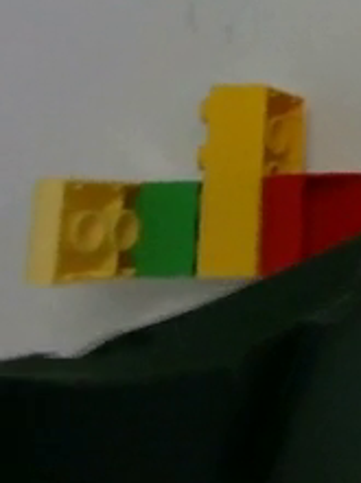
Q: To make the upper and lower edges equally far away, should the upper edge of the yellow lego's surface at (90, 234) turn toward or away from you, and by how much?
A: turn it 1 degree toward me
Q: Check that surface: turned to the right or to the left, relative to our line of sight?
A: to the right
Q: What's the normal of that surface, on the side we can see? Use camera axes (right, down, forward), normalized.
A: [0.83, -0.01, -0.55]
